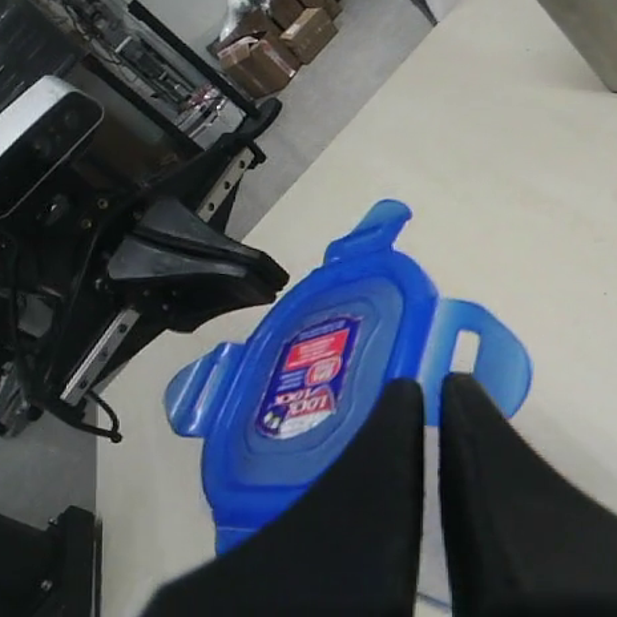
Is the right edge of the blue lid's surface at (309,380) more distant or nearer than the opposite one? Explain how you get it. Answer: Normal (right, down, forward): (-0.71, -0.54, -0.46)
Result: Nearer.
